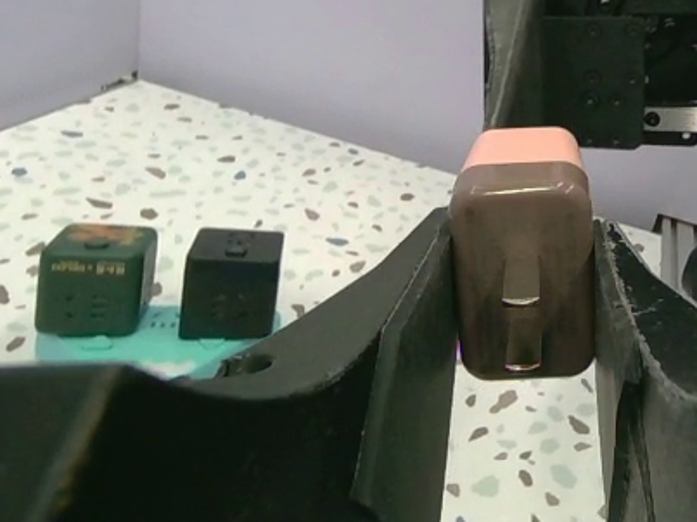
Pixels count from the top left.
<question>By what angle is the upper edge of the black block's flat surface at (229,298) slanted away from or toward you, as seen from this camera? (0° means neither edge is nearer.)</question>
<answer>27 degrees toward</answer>
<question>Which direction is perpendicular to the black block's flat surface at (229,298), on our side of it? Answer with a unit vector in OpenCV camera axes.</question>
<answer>x=0.06, y=0.41, z=-0.91</answer>
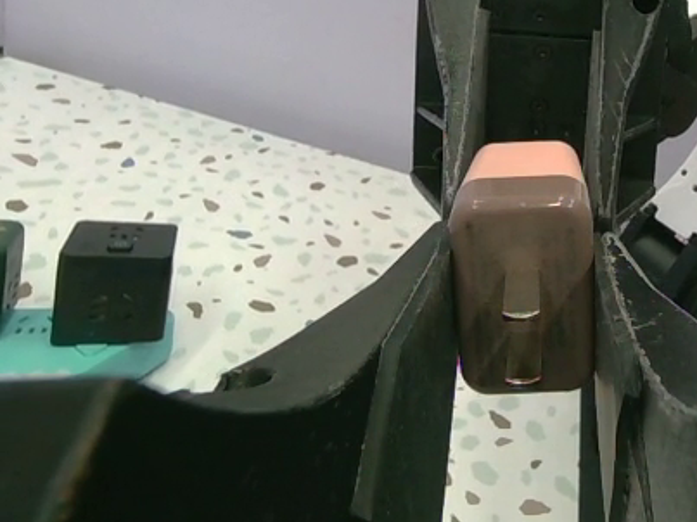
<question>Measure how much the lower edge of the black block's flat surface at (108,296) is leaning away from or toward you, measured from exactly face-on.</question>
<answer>26 degrees away</answer>
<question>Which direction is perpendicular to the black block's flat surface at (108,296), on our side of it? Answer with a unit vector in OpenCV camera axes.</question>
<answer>x=0.19, y=0.41, z=-0.89</answer>
